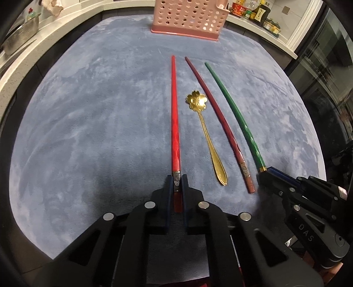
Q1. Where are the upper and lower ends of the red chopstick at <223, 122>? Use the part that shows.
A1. <185, 57> and <252, 193>

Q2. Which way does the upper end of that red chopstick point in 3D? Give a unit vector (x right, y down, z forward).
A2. (-0.30, -0.90, 0.33)

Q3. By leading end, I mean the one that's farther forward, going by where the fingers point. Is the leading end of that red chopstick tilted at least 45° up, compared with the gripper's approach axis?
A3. Yep

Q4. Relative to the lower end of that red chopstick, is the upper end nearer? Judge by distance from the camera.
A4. Nope

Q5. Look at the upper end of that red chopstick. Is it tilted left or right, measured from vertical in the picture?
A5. Left

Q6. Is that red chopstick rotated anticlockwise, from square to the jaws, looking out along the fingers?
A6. Yep

